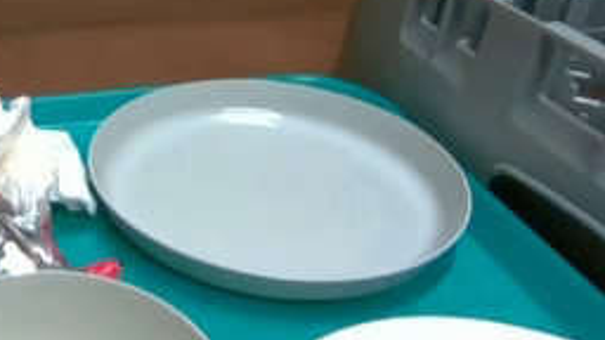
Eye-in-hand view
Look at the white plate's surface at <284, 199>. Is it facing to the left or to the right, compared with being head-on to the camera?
To the right
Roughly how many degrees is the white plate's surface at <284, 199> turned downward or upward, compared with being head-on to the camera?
54 degrees upward
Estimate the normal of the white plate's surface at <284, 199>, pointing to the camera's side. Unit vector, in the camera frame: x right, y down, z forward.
(0.16, -0.82, -0.55)
